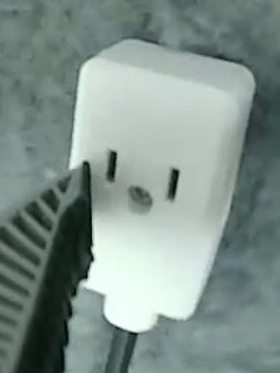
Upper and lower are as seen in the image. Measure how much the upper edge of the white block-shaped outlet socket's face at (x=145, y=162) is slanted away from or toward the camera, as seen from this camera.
toward the camera by 21°
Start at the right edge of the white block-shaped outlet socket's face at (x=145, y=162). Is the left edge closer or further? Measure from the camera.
further
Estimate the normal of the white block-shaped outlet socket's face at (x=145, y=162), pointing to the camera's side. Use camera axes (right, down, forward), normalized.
[-0.26, 0.38, -0.89]
